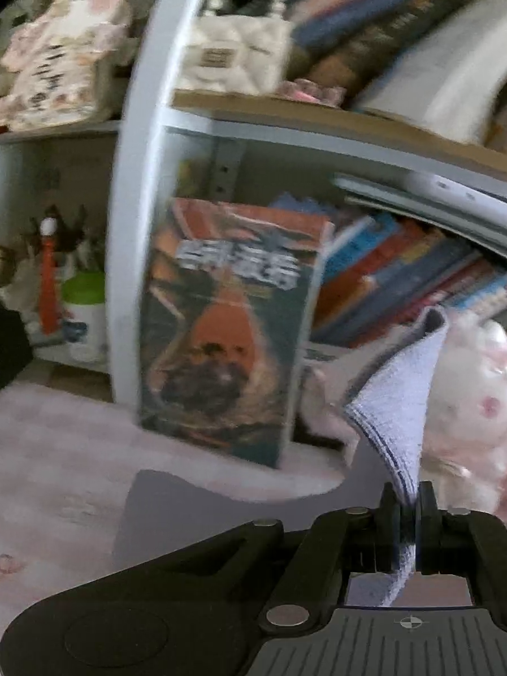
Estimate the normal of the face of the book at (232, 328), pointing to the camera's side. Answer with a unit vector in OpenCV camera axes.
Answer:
x=-0.39, y=0.09, z=-0.92
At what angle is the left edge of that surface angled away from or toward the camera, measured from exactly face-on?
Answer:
26 deg away from the camera
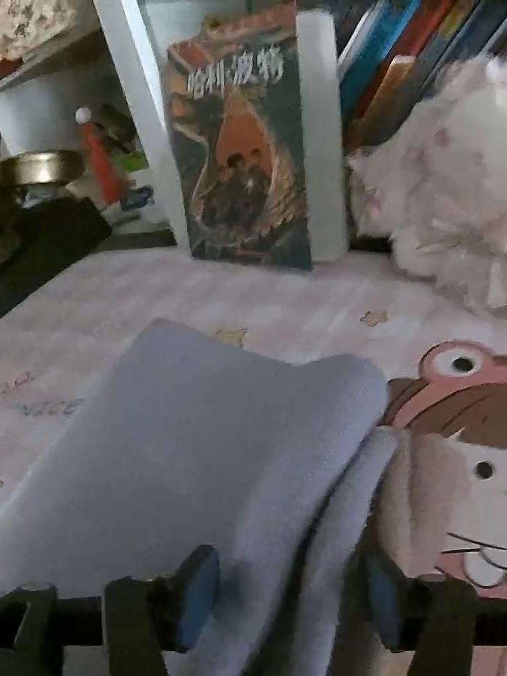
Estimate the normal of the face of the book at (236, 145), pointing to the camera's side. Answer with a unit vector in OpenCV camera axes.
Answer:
x=-0.72, y=0.32, z=-0.62
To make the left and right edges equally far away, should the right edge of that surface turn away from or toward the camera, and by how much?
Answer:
Turn it 48 deg away from the camera
